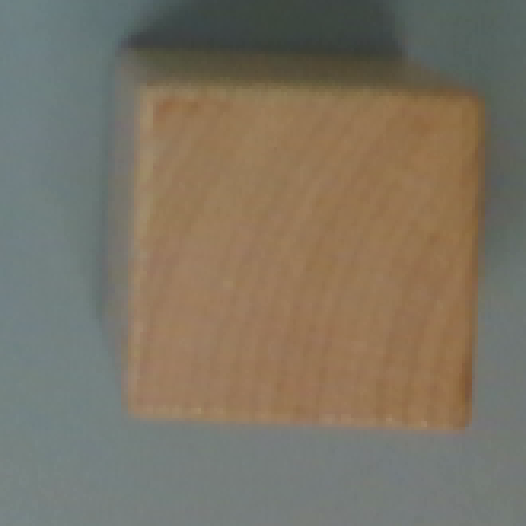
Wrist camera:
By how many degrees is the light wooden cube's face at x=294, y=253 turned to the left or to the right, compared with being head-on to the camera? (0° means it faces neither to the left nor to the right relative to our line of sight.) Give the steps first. Normal (right, down, forward): (0.15, 0.21, -0.97)
Result: 9 degrees right
